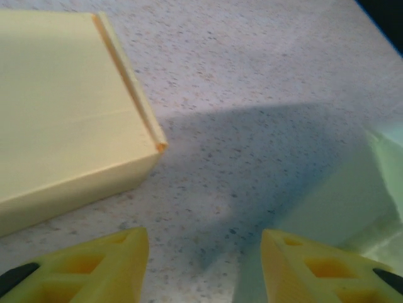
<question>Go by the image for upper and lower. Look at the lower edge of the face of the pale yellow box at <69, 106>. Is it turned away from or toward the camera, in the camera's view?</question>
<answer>toward</answer>
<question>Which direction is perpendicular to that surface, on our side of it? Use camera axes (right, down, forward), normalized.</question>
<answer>x=0.42, y=-0.43, z=-0.79</answer>
